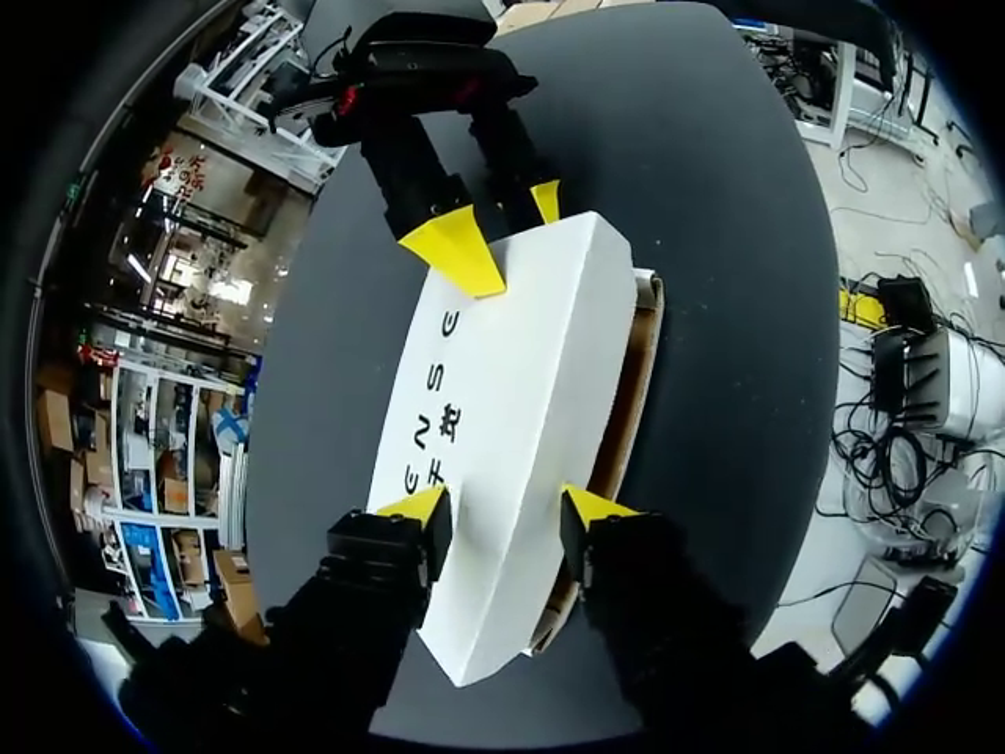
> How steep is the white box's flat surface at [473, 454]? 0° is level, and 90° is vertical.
14 deg
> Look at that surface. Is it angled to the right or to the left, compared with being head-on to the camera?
to the left
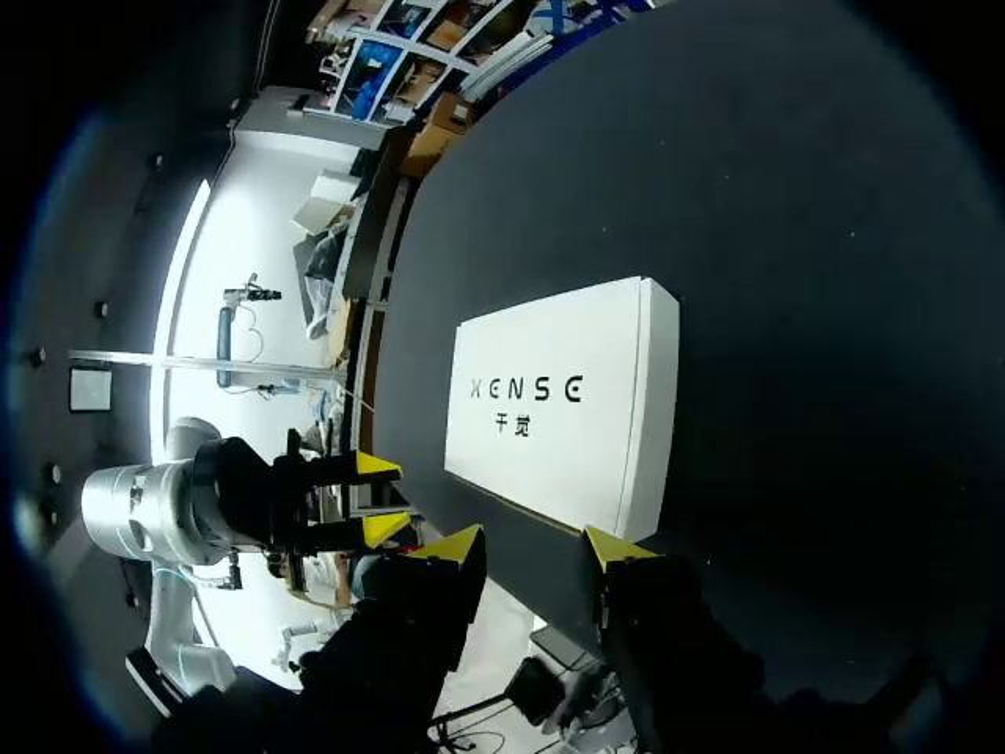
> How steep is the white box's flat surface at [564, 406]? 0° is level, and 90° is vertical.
1 deg
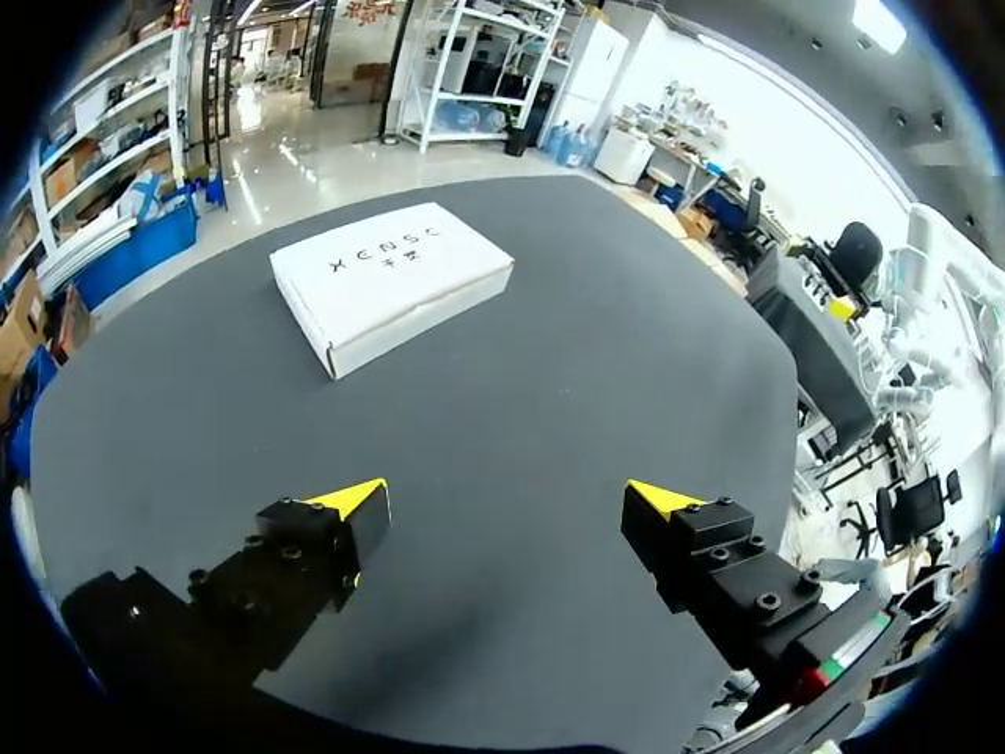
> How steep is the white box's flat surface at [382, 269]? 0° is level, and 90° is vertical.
2 deg
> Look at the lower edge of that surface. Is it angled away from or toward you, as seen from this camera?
toward me
